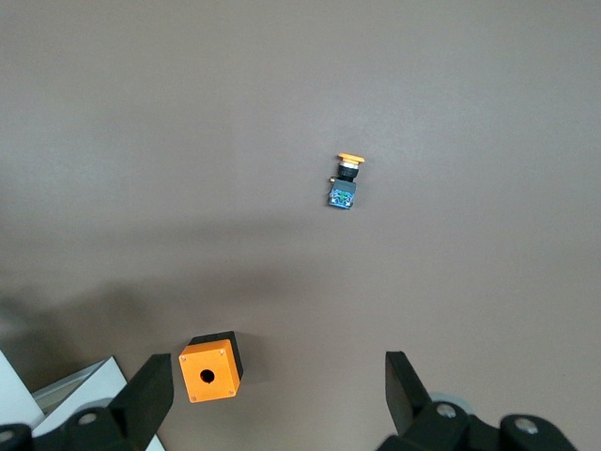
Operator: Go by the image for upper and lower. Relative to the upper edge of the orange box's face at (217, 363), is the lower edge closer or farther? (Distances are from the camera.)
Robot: Farther.
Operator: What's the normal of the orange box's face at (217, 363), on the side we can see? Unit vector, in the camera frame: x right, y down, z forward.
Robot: [-0.03, 0.13, -0.99]
